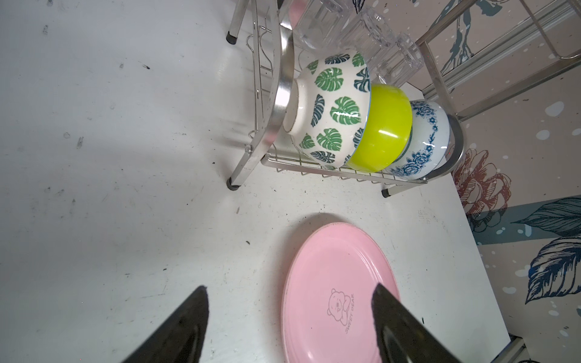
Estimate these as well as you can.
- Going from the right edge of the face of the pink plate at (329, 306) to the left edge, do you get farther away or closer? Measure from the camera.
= closer
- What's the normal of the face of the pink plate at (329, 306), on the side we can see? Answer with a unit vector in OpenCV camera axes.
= x=0.50, y=-0.30, z=-0.81
